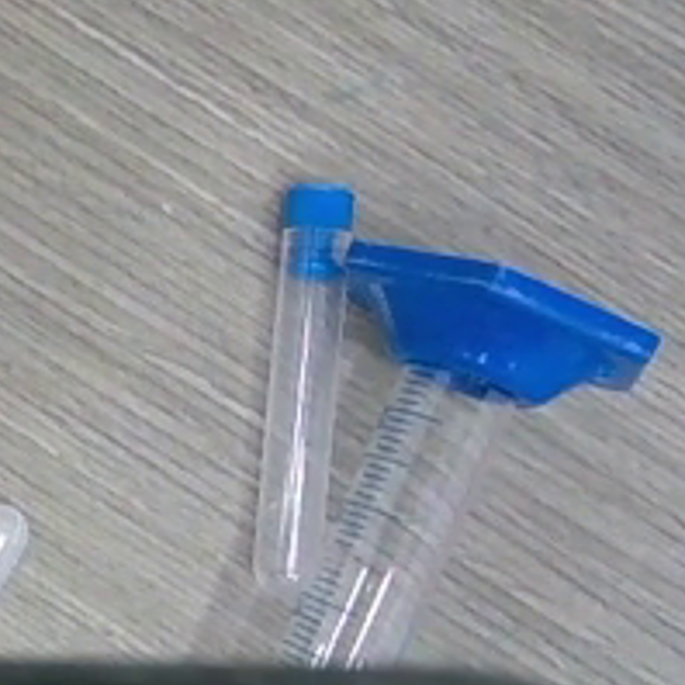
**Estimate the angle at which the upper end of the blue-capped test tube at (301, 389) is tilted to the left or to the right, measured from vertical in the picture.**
To the right by 4°.

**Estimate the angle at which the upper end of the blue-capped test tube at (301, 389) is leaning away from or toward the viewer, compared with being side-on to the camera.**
Toward the viewer by 2°.

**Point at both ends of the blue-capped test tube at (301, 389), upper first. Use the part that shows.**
(317, 184) and (285, 595)

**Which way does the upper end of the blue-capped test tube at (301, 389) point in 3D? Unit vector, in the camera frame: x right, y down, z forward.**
[0.08, -1.00, -0.01]

